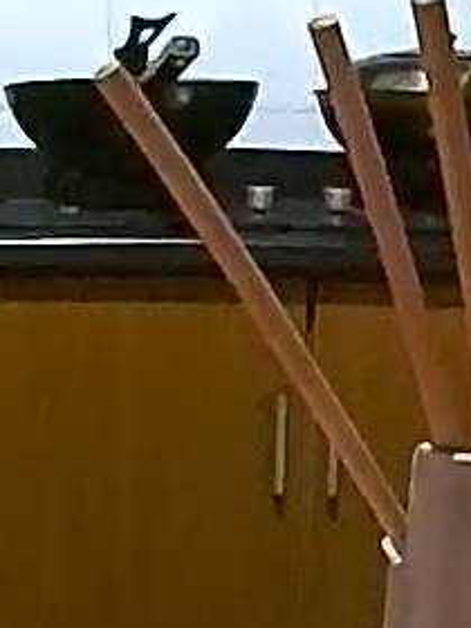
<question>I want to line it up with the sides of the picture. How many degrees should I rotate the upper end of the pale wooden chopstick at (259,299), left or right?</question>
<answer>Turn it right by 32°.</answer>
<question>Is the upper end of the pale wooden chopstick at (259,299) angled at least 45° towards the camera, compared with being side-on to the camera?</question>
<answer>No.</answer>
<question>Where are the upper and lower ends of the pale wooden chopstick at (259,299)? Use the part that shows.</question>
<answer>(105,65) and (405,539)</answer>
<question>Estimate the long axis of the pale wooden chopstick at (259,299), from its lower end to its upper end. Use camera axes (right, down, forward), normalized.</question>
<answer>x=-0.47, y=-0.75, z=-0.47</answer>
